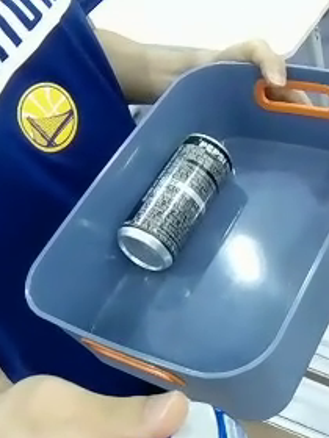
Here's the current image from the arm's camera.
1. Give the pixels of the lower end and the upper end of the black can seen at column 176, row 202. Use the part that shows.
column 134, row 263 and column 218, row 141
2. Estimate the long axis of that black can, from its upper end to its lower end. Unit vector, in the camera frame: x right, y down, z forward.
x=-0.51, y=0.76, z=-0.40
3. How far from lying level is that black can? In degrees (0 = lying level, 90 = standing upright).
1 degree
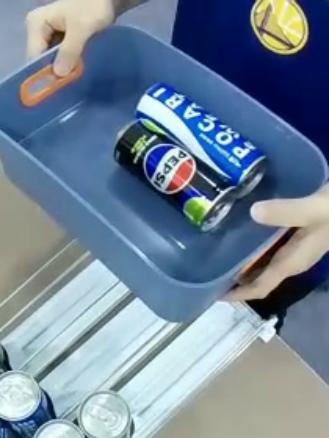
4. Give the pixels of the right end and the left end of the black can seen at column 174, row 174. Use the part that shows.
column 227, row 215 and column 119, row 135
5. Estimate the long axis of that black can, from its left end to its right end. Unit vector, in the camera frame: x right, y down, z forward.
x=0.76, y=0.60, z=-0.25
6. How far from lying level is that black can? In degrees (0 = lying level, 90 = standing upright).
3 degrees
